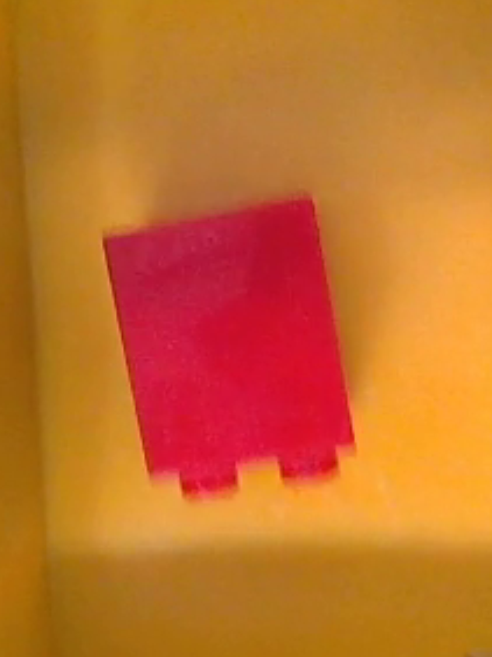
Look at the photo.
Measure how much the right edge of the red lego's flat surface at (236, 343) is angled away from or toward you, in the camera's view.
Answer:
5 deg toward
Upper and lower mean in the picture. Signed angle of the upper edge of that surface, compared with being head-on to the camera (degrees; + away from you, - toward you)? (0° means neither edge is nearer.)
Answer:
-6
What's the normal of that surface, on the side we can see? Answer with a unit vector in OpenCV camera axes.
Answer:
[-0.08, 0.08, -0.99]
